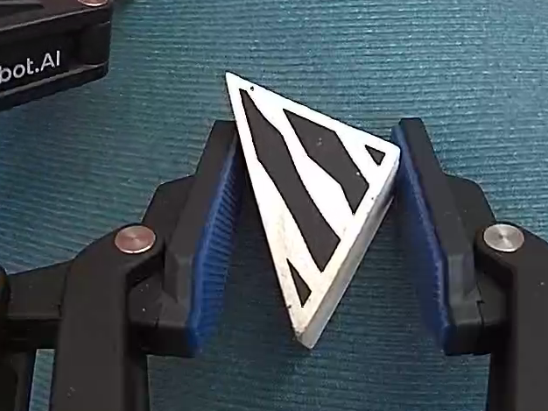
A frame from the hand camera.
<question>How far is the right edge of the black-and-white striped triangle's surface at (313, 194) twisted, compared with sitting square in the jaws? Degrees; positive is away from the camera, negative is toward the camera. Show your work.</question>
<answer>Normal (right, down, forward): (-0.10, -0.35, -0.93)
Line between the fingertips: (1.00, 0.02, -0.07)
Result: -2</answer>
